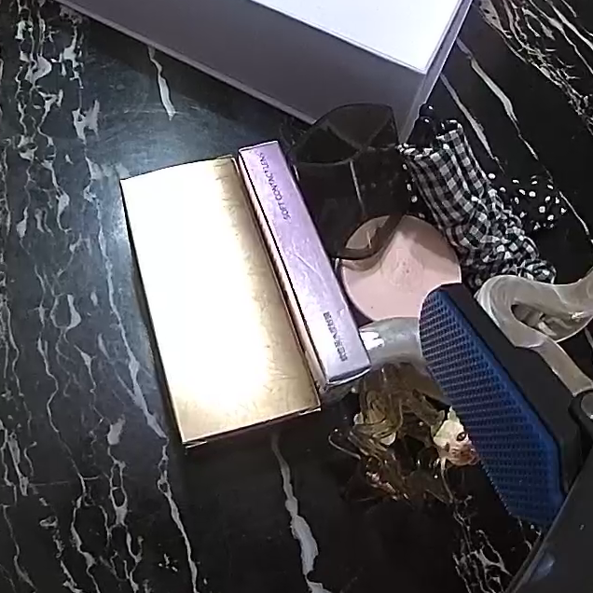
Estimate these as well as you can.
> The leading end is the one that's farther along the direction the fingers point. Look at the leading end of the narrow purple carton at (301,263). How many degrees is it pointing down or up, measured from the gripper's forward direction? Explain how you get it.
Ends: upper (254,144); lower (346,382)
Axis, lower to upper (right, down, forward): [-0.33, -0.89, 0.31]
Fingers: [-0.20, -0.55, 0.81]
Result: up by 34°
